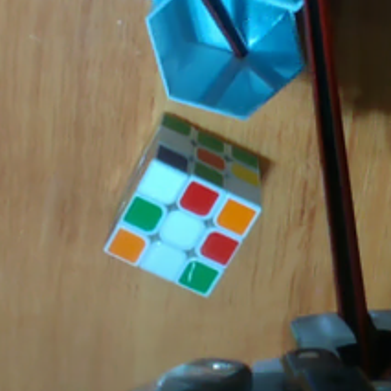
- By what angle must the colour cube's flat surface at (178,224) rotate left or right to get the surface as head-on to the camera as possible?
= Turn it 4 deg right
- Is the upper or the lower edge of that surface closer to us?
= The upper edge
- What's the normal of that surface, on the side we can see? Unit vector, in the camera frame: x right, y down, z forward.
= (-0.05, 0.46, -0.89)
